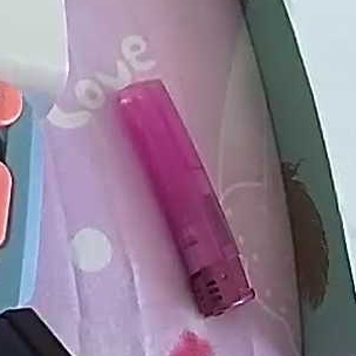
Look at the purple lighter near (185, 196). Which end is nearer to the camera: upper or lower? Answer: Lower.
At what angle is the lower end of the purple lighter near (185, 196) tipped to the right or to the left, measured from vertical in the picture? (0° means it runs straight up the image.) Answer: Right by 23°.
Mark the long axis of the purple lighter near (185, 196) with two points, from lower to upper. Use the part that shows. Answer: (228, 312) and (133, 82)
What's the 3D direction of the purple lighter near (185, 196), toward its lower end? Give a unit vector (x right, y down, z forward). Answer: (0.42, 0.87, -0.26)
